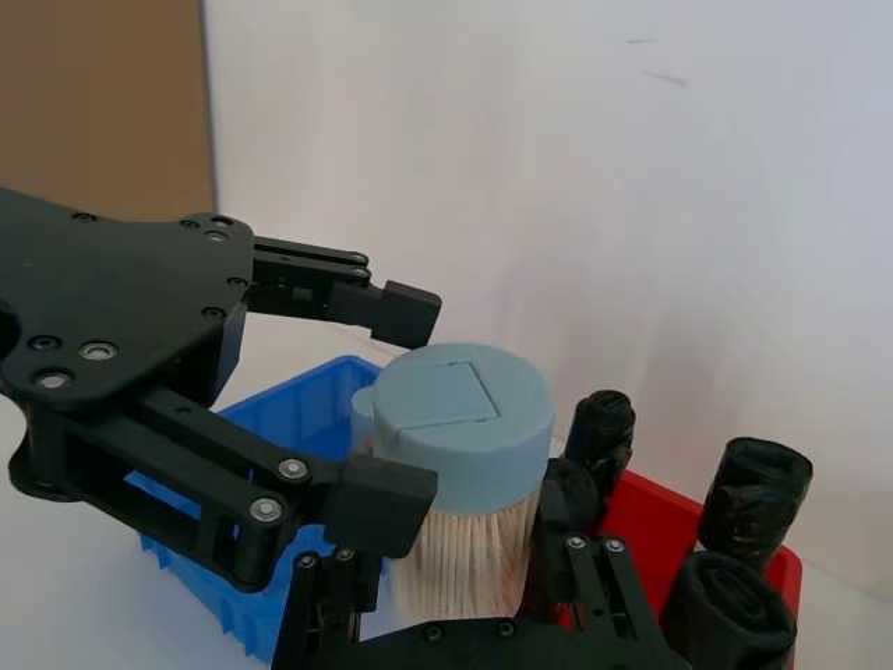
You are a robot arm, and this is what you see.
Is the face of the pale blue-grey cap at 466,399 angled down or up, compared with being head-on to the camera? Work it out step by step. Normal (right, down, forward): (0.06, -0.85, -0.52)
Result: up
